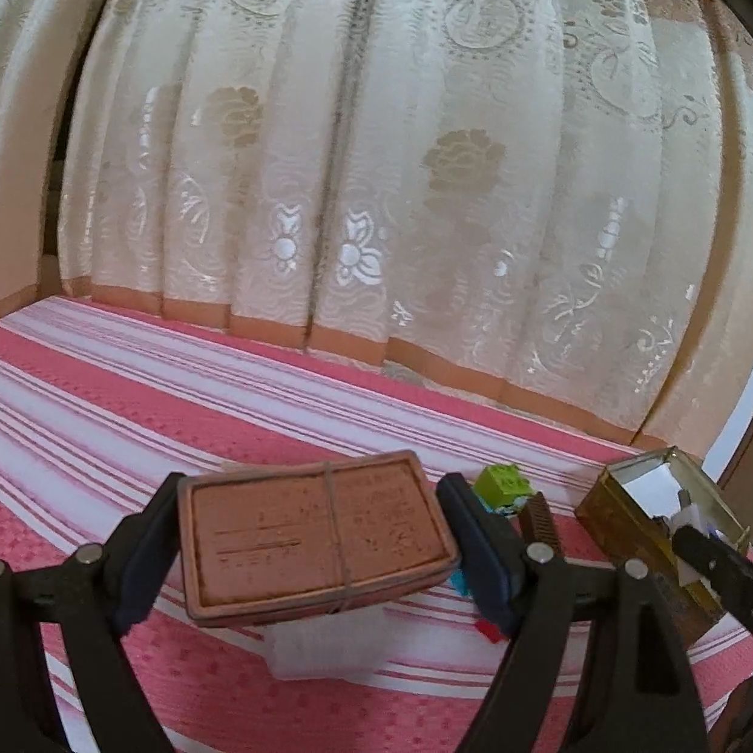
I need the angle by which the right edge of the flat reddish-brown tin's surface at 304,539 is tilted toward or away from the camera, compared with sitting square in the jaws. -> Away by 6°.
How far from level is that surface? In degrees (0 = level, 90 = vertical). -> 19°.
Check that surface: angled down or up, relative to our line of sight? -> Up.
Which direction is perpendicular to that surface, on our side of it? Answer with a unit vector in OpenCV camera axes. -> x=0.23, y=-0.69, z=-0.69
